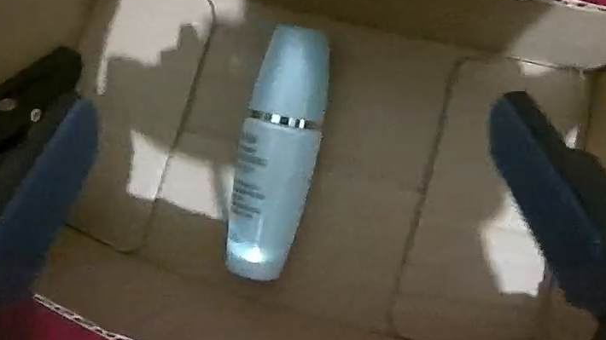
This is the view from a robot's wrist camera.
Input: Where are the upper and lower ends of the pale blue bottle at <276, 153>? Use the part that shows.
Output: <302, 27> and <250, 279>
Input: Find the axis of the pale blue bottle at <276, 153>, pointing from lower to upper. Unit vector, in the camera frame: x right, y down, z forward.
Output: x=0.19, y=-0.98, z=-0.09
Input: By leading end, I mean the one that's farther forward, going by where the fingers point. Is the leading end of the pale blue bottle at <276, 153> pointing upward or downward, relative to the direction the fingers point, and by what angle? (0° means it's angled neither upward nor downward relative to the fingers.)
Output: upward by 56 degrees
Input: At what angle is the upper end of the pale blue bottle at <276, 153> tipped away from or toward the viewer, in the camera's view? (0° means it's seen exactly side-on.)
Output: toward the viewer by 4 degrees
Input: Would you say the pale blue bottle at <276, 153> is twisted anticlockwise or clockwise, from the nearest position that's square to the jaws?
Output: clockwise
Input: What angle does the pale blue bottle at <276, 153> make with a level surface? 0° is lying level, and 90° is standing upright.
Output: 0 degrees
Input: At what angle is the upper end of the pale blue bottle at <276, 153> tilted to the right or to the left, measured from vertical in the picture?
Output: to the right by 12 degrees
